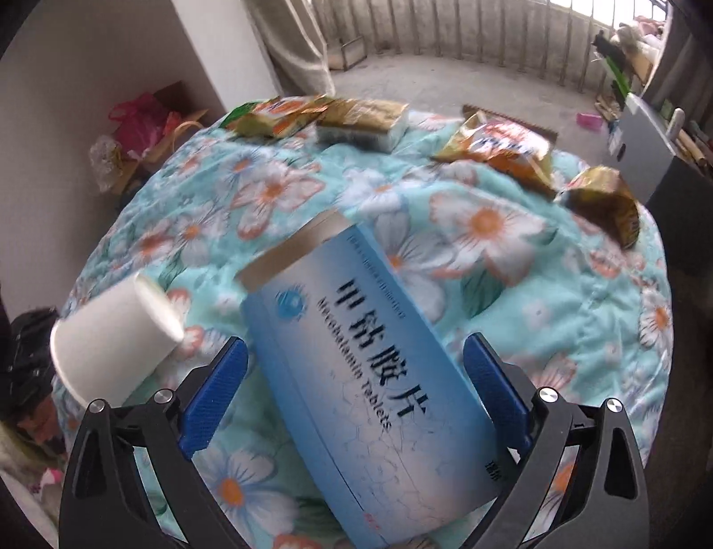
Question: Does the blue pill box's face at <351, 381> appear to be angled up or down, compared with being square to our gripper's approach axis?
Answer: up

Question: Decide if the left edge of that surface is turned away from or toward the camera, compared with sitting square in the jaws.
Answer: away from the camera

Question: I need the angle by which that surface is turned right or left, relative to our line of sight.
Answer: 13° left

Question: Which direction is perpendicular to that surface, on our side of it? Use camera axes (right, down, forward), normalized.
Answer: [-0.21, -0.40, -0.89]

